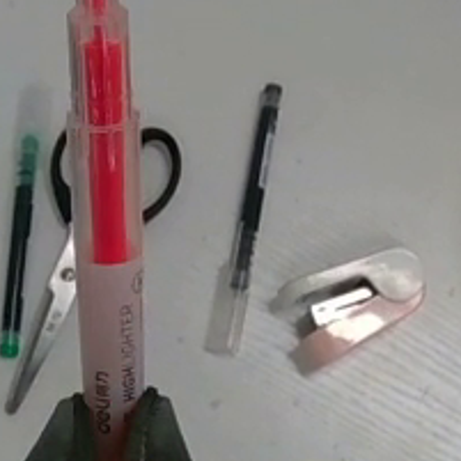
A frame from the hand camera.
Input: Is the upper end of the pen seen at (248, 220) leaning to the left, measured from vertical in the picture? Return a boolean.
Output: False
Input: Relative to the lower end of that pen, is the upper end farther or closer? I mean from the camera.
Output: Farther.
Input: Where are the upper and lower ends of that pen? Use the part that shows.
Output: (275, 84) and (221, 353)
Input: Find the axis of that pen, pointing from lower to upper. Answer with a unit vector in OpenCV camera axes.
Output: x=0.19, y=-0.93, z=0.31
